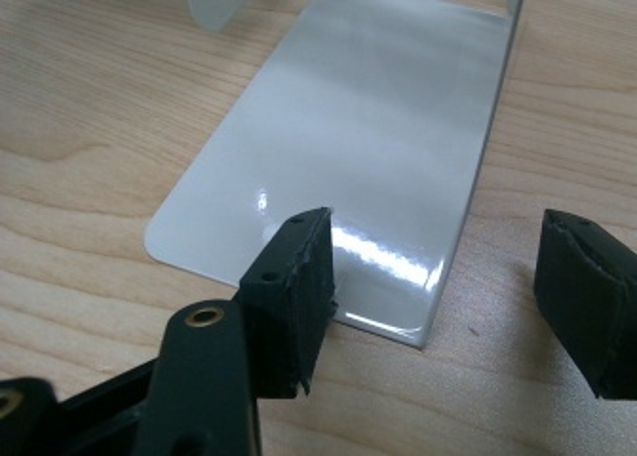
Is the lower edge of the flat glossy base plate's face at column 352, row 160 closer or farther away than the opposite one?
closer
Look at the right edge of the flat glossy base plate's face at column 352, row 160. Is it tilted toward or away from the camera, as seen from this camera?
toward the camera
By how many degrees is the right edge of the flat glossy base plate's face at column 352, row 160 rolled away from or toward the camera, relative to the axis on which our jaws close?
toward the camera by 1°
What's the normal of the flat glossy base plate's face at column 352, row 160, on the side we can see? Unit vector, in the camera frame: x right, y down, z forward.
[-0.18, -0.49, -0.85]
